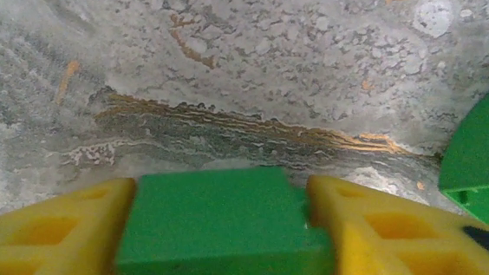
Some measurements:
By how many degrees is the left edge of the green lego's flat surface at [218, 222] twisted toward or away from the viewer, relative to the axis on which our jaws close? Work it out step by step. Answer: Normal (right, down, forward): x=0.01, y=-0.87, z=-0.49
Line between the fingertips: x=1.00, y=-0.01, z=0.07
Result: Away by 1°
